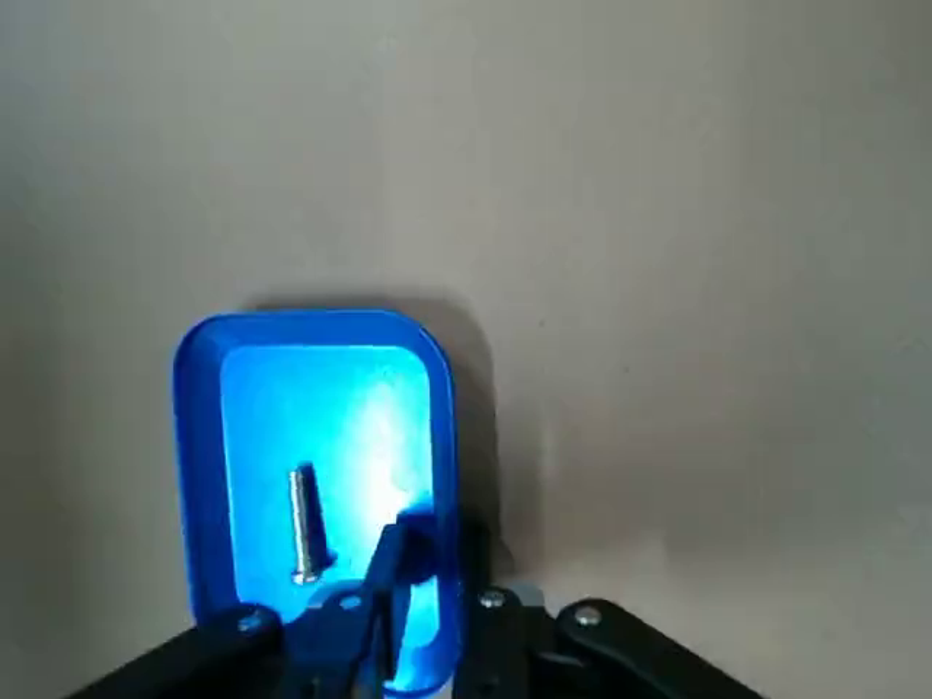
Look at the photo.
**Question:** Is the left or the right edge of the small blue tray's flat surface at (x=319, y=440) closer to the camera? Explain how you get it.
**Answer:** Normal (right, down, forward): x=-0.22, y=0.08, z=-0.97
Result: the right edge

